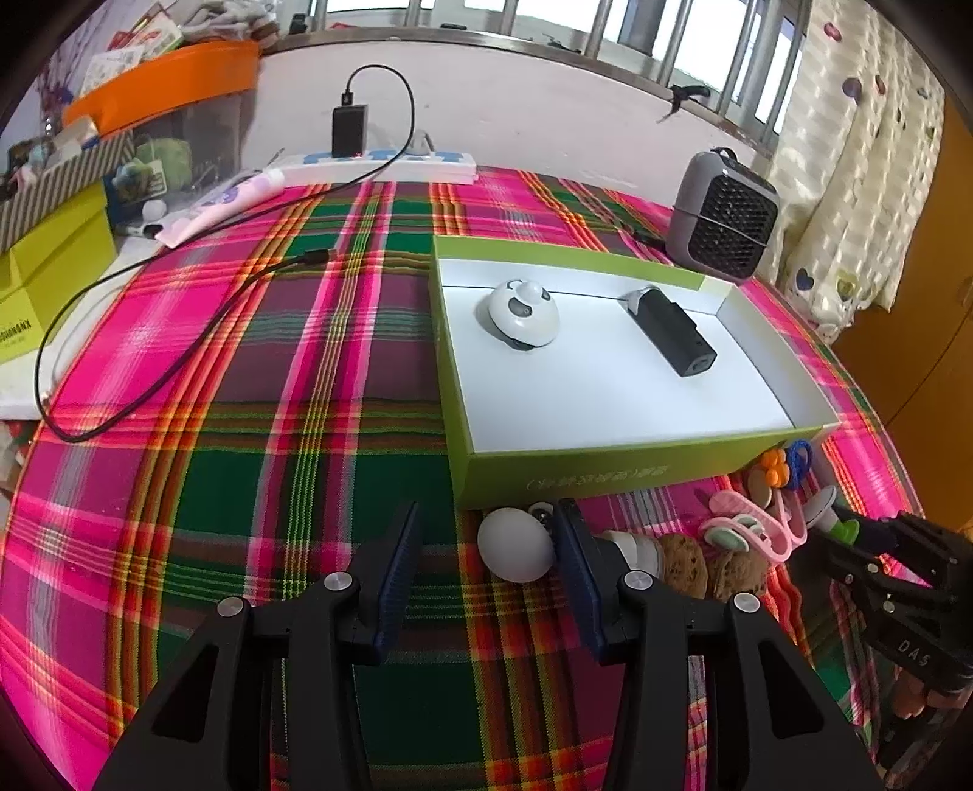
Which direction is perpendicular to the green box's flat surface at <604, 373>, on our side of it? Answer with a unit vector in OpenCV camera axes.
x=0.16, y=-0.65, z=-0.74

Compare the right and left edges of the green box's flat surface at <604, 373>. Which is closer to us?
left

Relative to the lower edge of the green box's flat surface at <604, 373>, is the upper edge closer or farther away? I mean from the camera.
farther away

